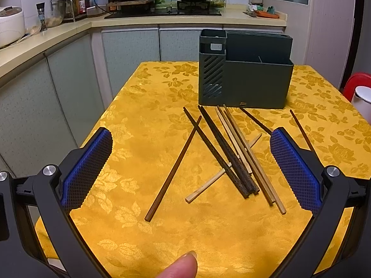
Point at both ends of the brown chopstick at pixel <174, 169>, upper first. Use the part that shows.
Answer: <200, 116> and <146, 221>
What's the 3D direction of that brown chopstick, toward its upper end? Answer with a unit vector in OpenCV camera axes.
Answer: x=0.33, y=-0.64, z=0.69
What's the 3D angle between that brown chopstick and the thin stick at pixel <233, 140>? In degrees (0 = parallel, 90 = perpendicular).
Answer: 27 degrees.
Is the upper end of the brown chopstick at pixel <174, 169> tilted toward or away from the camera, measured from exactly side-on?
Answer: Away.
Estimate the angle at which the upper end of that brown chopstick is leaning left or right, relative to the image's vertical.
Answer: 27 degrees right.
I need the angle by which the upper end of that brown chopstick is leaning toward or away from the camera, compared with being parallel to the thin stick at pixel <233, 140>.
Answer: 6 degrees toward.
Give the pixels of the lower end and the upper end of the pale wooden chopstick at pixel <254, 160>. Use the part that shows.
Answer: <284, 213> and <223, 106>
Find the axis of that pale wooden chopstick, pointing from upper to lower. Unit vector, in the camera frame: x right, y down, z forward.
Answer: x=0.16, y=0.67, z=-0.73
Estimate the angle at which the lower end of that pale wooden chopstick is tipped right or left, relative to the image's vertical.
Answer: 30 degrees right.
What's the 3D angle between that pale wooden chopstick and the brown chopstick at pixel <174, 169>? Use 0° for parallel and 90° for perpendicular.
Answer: 28 degrees.
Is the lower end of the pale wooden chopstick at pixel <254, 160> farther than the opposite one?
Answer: No.
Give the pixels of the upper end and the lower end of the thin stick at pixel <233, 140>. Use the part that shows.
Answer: <215, 107> and <251, 173>
